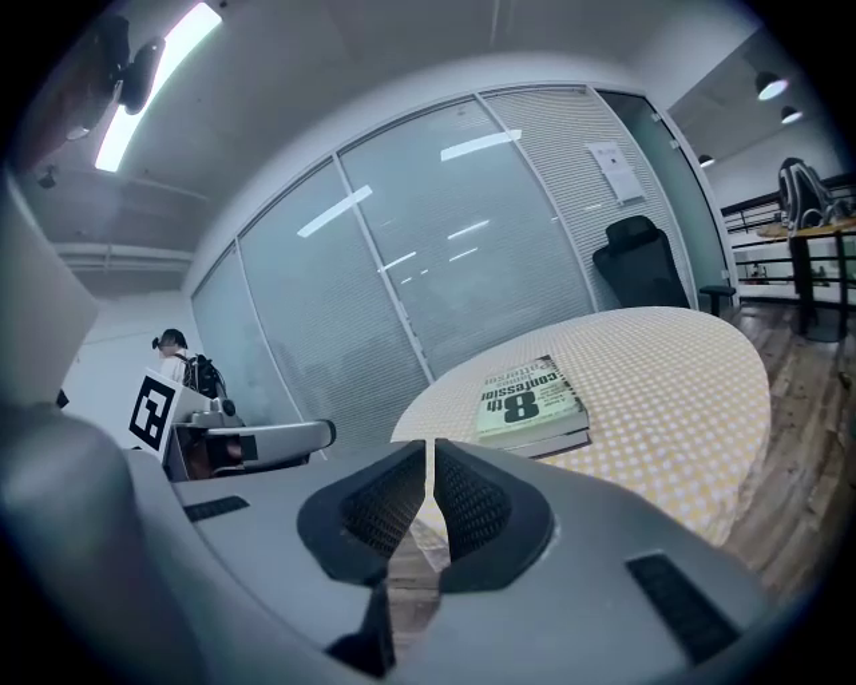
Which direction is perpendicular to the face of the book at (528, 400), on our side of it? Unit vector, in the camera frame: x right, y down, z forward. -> x=-0.41, y=-0.91, z=-0.09
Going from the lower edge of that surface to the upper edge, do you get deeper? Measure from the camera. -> Yes.
